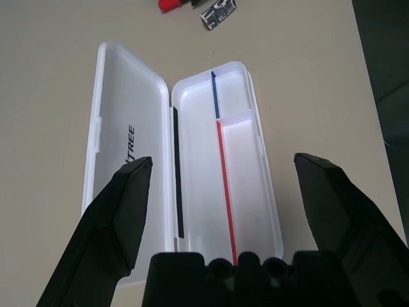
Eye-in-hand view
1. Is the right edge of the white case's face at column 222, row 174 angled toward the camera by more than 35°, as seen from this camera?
nope
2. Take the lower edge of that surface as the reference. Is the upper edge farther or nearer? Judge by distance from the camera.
farther
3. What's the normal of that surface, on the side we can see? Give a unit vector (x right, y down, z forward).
(-0.34, -0.34, -0.87)
